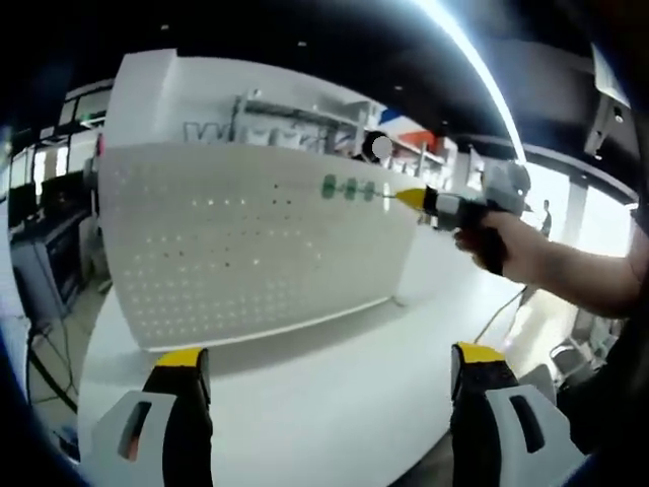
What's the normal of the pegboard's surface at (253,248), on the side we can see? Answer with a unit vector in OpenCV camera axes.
[0.53, 0.35, -0.78]
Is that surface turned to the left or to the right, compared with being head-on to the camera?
To the right
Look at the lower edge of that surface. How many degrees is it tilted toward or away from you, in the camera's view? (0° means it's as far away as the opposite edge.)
22° away from me
